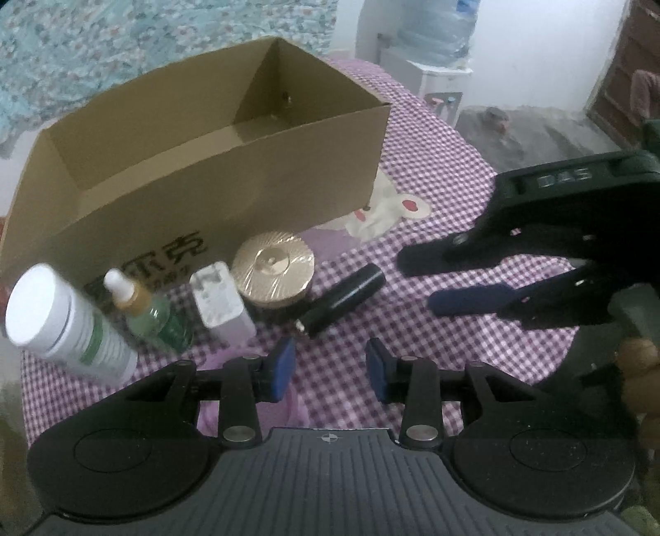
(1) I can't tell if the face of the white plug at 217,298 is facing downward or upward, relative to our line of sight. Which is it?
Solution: upward
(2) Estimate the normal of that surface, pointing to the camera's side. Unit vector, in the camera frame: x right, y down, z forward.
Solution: x=0.04, y=-0.49, z=-0.87
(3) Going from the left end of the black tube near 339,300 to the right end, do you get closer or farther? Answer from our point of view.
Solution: farther
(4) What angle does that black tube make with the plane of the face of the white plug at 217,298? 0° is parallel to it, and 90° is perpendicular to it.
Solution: 2°
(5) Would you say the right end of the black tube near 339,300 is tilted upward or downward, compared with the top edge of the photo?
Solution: upward
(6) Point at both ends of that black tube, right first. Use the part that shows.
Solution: 381,269 and 298,330
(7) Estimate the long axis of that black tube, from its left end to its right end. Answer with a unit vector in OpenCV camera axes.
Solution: x=0.77, y=-0.52, z=0.37
